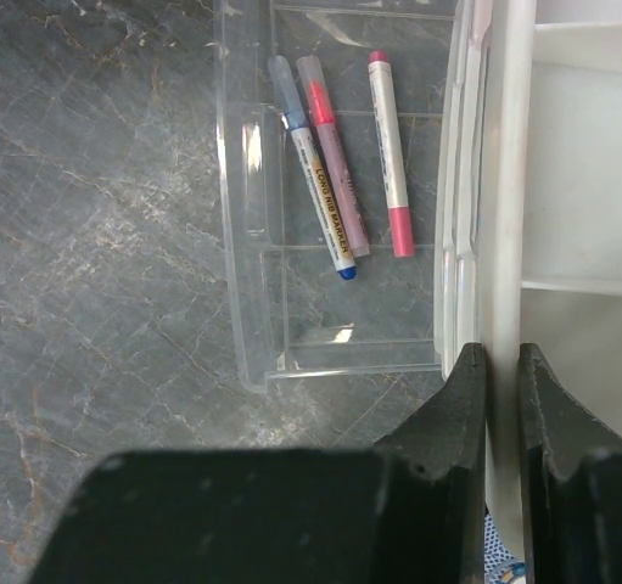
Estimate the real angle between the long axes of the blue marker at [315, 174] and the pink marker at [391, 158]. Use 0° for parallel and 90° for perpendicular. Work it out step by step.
Ends: lower [350, 279]; upper [275, 57]
Axis, upper to lower (right, down, forward): (0.32, 0.94, 0.09)
Other ends: upper [376, 51]; lower [404, 256]
Other axis, lower to upper: (-0.15, -0.99, -0.08)
Result: 10°

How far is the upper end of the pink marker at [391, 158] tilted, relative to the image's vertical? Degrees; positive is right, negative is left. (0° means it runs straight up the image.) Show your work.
Ends: upper [376, 51]; lower [404, 256]
Result: -8

